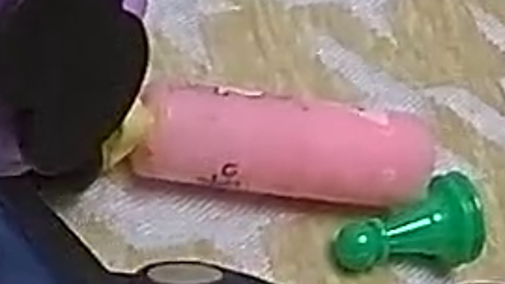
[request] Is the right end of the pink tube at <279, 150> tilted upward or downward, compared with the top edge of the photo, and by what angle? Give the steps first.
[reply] Ends: right <438, 174>; left <120, 124>
Result: down by 9°
